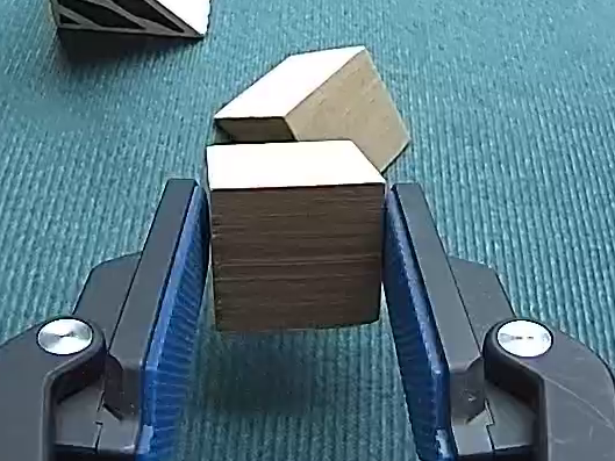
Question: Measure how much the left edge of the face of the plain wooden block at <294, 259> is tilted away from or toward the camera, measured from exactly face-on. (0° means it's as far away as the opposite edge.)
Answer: 1° toward the camera

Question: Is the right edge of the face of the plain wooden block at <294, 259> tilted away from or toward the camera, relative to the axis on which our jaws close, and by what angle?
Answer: 0°

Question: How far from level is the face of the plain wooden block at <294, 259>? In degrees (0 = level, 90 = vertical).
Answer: 53°

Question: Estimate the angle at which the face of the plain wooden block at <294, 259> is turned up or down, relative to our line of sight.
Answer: 26° down

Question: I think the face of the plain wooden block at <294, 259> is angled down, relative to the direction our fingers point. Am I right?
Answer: No

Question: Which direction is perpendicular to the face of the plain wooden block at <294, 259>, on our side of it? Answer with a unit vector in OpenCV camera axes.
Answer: (0.03, 0.41, -0.91)

